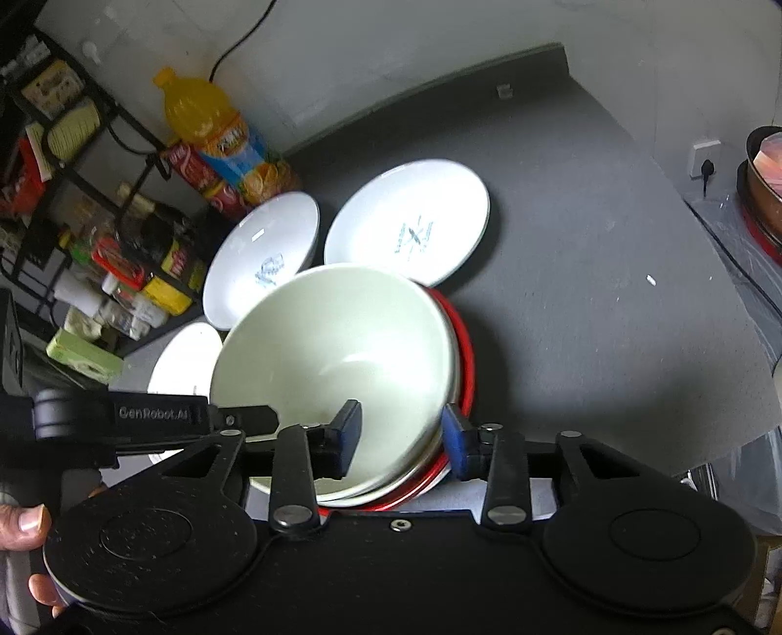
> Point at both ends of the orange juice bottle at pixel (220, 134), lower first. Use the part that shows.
(282, 200) and (160, 70)
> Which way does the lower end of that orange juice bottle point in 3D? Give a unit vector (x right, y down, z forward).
(0.48, 0.51, 0.71)
